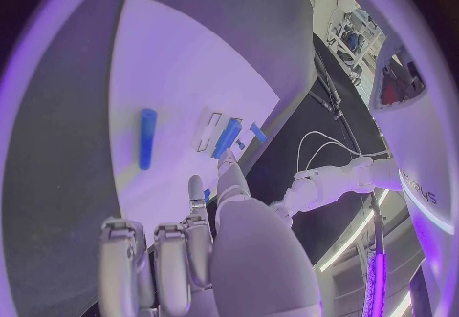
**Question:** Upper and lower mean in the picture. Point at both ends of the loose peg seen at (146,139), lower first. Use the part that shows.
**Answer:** (144,169) and (150,109)

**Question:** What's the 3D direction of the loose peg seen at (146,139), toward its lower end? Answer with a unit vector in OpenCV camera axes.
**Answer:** (-0.51, 0.70, 0.50)

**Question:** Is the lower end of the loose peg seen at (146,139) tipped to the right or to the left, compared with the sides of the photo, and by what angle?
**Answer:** left by 6 degrees

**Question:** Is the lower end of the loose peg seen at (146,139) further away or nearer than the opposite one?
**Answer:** further away

